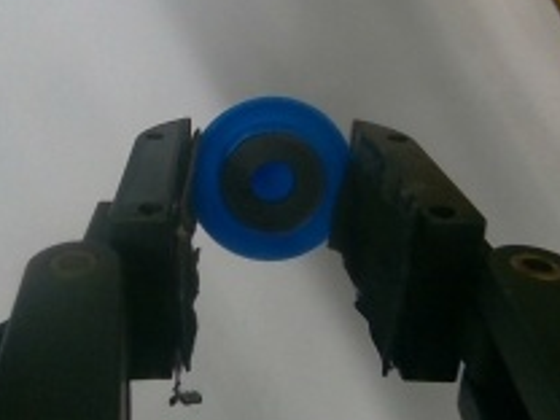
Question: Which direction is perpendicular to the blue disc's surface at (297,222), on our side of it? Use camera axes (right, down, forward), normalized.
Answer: [0.17, 0.45, -0.88]

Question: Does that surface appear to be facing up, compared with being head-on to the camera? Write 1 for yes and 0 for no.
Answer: 0

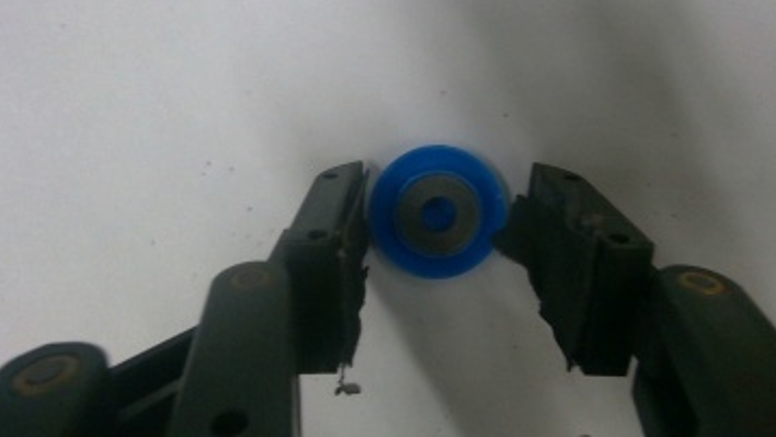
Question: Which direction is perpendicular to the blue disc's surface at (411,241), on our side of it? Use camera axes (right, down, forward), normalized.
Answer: [-0.01, 0.21, -0.98]

